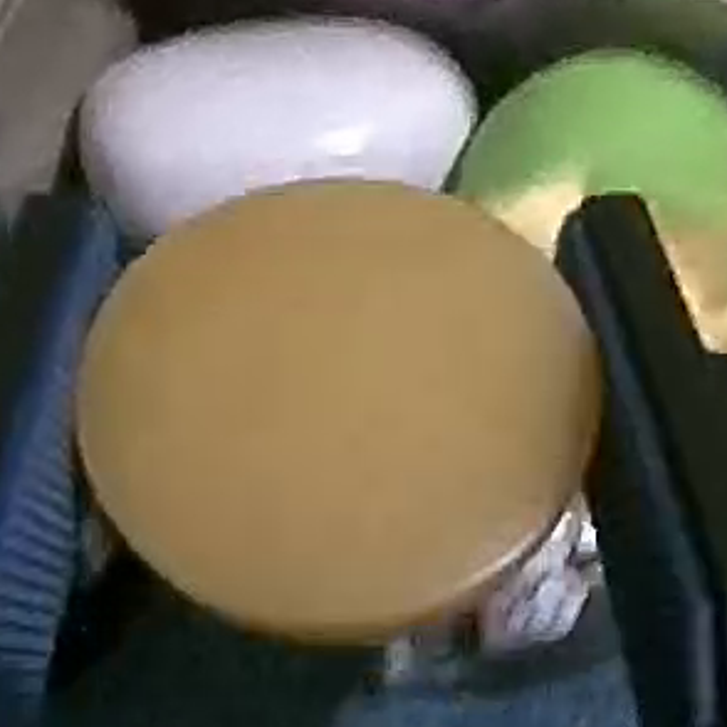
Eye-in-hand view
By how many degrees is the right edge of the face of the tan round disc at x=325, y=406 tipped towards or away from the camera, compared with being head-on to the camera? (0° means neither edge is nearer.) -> towards by 2°
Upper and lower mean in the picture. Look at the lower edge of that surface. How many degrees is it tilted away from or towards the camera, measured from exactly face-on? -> towards by 26°
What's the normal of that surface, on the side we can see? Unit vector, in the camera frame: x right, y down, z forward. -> x=-0.01, y=-0.47, z=-0.88
